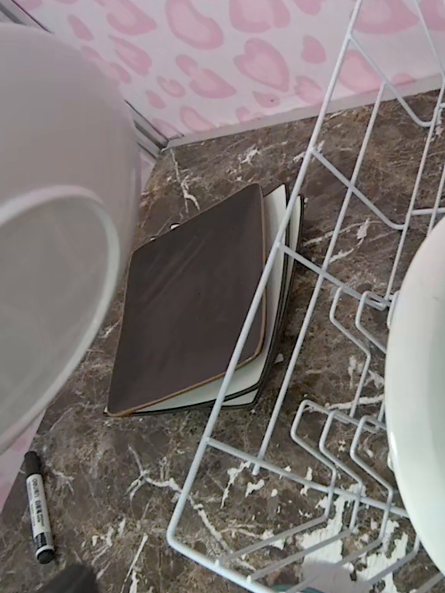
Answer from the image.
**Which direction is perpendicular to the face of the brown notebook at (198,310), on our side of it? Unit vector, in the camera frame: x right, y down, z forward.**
x=-0.66, y=-0.43, z=-0.61

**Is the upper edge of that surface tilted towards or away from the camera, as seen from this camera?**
Away

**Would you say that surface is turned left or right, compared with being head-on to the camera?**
Left

